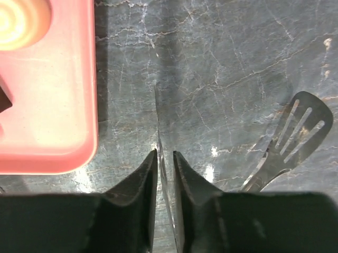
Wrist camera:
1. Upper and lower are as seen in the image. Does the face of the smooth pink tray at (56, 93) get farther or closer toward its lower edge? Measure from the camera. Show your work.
Normal (right, down, forward): (0.14, 0.58, -0.80)
Result: Farther
